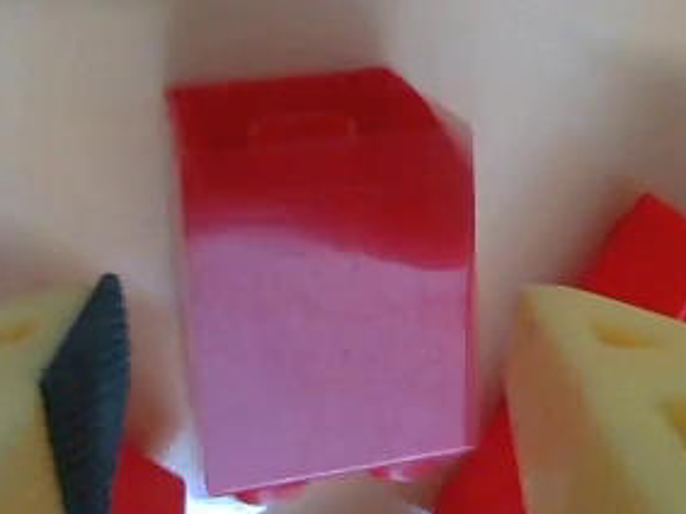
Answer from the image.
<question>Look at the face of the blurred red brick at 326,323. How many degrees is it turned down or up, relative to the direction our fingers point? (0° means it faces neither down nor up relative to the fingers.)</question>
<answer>up by 12 degrees</answer>
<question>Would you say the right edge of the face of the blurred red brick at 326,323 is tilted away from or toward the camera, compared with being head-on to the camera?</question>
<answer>away from the camera</answer>
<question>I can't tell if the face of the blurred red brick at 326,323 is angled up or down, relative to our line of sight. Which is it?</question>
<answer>down</answer>
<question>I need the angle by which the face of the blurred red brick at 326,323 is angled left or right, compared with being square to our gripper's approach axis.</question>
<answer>right by 8 degrees</answer>
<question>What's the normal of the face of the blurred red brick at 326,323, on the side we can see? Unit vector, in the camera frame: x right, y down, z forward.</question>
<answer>[0.16, 0.49, -0.86]</answer>
